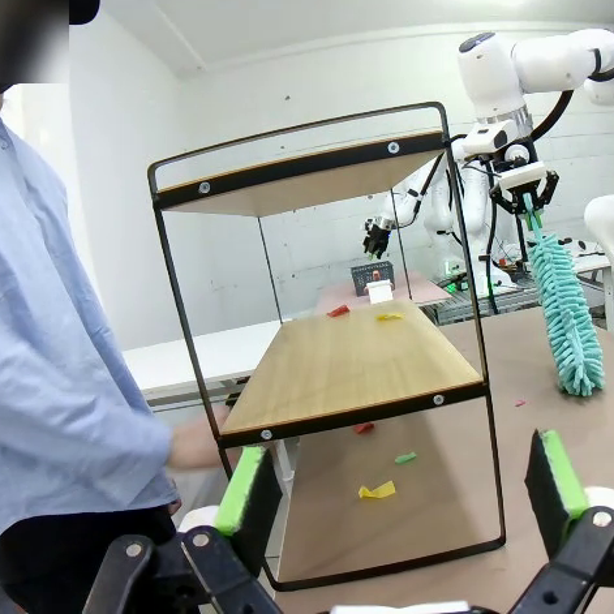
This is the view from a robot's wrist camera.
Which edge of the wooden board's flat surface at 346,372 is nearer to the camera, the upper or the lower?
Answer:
the lower edge
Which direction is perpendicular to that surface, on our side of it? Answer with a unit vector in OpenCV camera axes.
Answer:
[-0.21, -0.96, -0.16]
